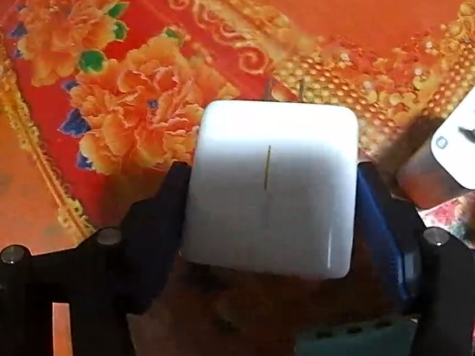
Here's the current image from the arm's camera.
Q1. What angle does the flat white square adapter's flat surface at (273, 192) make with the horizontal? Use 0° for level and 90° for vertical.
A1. 1°

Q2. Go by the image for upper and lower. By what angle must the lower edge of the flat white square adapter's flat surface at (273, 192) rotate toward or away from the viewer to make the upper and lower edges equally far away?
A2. Turn it away from the viewer by 8°

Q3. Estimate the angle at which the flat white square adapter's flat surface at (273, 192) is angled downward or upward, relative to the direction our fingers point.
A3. Up by 42°

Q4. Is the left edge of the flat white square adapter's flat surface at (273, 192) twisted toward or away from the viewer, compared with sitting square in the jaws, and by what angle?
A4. Away by 5°

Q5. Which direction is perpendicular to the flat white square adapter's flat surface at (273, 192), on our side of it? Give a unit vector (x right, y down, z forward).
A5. [-0.17, -0.18, -0.97]

